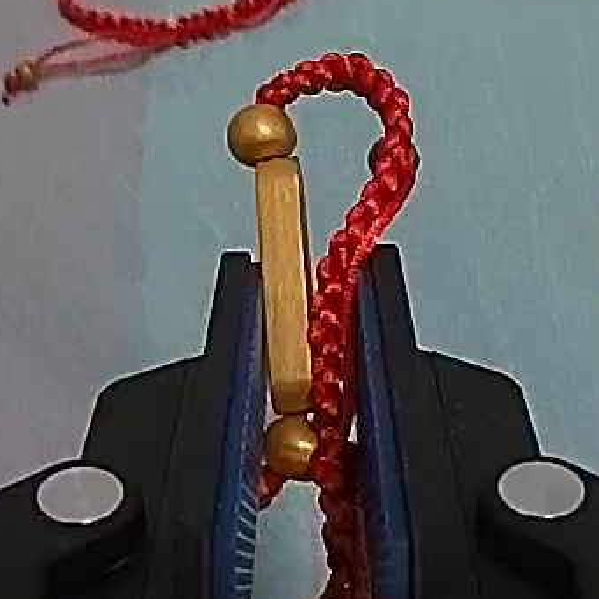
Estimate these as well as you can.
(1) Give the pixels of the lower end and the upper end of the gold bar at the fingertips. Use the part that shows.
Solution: 290,412 and 279,157
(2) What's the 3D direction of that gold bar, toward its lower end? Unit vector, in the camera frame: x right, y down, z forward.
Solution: (0.04, 0.85, -0.53)
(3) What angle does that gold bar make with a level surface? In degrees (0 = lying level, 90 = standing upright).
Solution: 7°
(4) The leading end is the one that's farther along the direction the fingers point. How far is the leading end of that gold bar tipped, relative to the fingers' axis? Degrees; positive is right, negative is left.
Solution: -3
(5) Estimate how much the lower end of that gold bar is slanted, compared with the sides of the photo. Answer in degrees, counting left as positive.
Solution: -2
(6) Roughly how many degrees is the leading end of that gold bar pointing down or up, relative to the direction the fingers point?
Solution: 29° up
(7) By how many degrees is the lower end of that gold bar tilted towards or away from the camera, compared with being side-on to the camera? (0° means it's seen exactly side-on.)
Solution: 33° towards the camera
